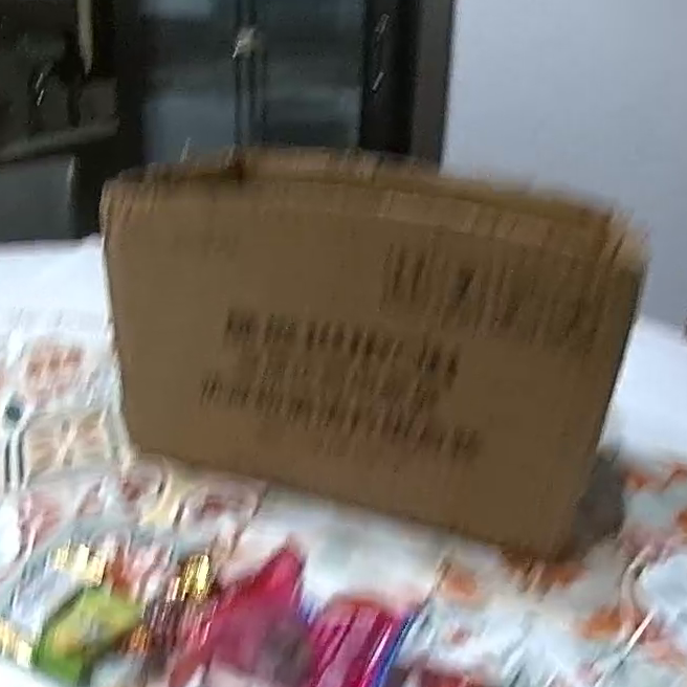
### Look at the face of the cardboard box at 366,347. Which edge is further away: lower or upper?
lower

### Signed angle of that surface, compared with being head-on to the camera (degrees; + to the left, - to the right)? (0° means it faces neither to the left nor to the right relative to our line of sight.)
20

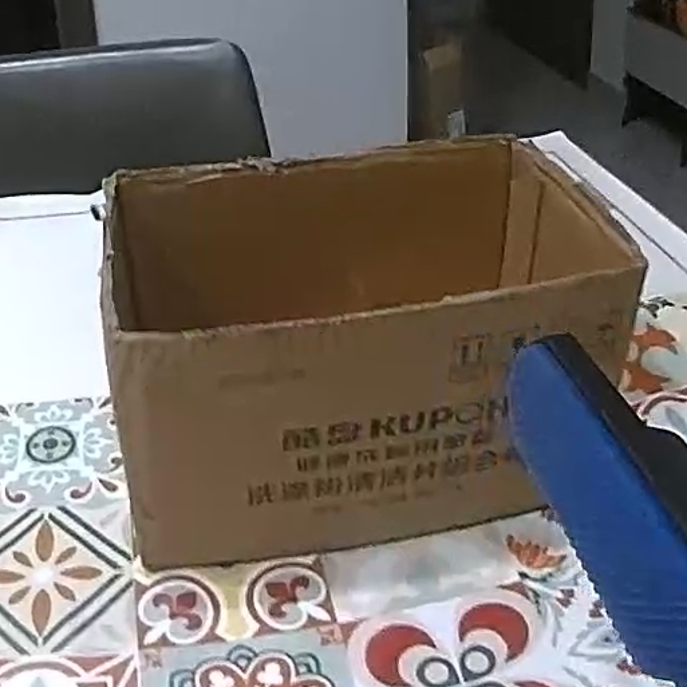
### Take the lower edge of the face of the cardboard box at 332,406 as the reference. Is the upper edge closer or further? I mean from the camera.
closer

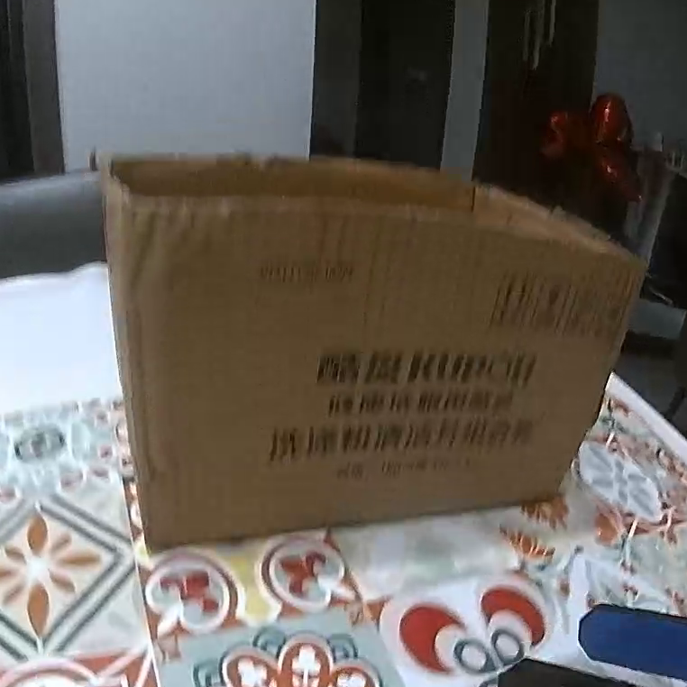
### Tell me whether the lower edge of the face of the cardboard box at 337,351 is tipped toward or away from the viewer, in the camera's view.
away

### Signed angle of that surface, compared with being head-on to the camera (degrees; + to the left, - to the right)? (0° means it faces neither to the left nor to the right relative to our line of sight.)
-23

